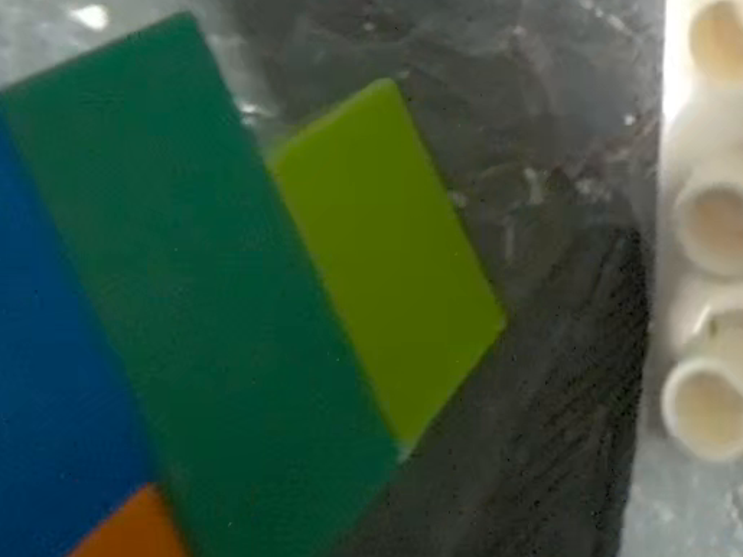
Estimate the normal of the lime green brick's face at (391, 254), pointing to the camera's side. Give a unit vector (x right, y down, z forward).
(0.61, -0.20, -0.77)
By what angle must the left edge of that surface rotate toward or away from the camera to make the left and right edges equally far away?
Turn it away from the camera by 40°.
